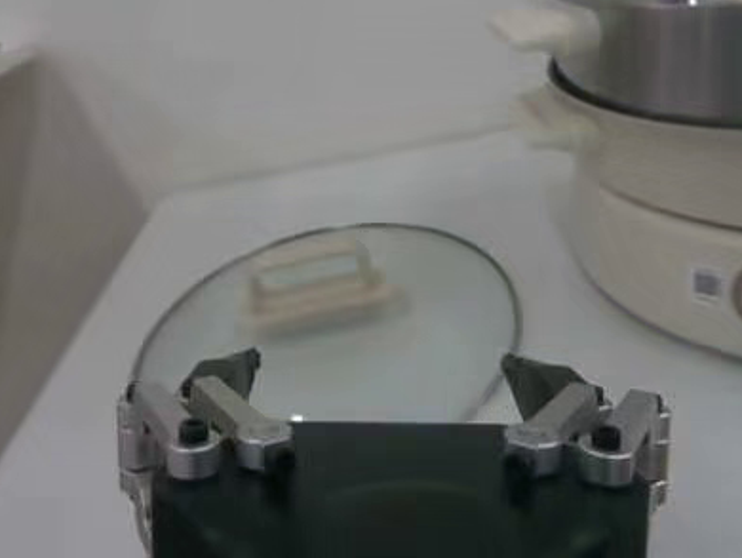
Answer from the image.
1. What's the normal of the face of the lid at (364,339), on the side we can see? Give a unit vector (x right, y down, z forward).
(-0.18, -0.80, -0.57)
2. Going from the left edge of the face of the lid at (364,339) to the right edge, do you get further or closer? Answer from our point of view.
Closer
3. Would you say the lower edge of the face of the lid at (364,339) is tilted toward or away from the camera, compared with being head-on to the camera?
Toward the camera
